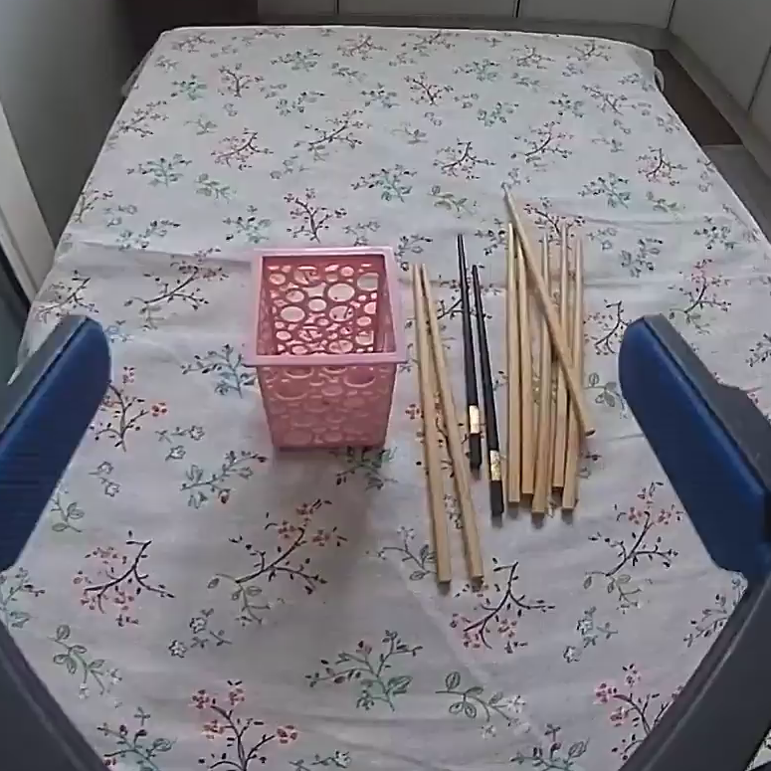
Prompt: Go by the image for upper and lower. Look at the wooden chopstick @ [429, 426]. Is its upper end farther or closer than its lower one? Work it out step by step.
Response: Ends: upper [415, 266]; lower [441, 584]
Axis, lower to upper (right, down, forward): x=-0.04, y=-0.86, z=0.51
Result: farther

